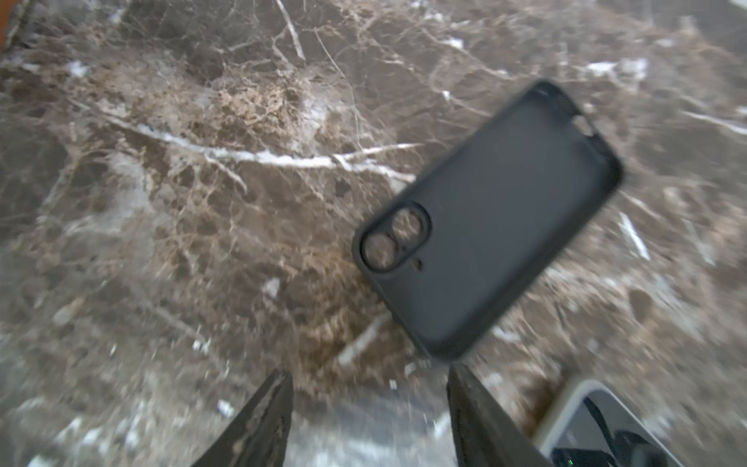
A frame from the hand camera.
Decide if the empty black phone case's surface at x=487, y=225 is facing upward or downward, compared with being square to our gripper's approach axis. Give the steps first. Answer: Normal (right, down, forward): (0.12, -0.18, -0.98)
Fingers: (-0.02, -0.45, 0.89)
Result: Up
